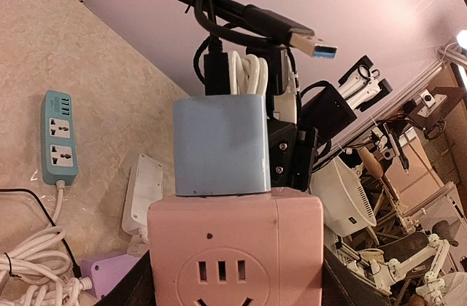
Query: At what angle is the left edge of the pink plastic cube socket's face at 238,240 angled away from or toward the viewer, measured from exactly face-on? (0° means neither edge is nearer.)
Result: 2 degrees toward
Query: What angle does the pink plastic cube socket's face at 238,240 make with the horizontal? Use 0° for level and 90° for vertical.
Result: 58 degrees
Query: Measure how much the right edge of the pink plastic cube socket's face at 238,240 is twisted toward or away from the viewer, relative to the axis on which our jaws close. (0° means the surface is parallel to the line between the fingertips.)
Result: 2 degrees away
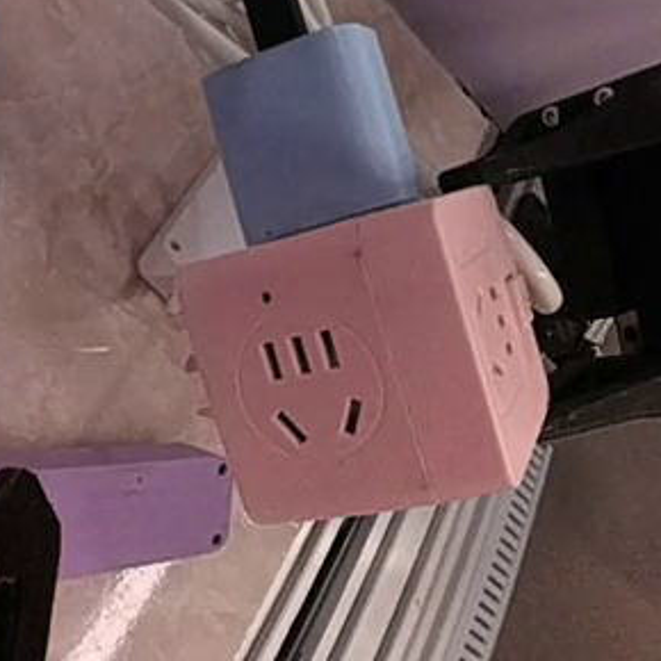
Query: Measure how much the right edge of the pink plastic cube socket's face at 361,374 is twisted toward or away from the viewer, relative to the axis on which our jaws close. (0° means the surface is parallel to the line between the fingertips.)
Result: 17 degrees toward
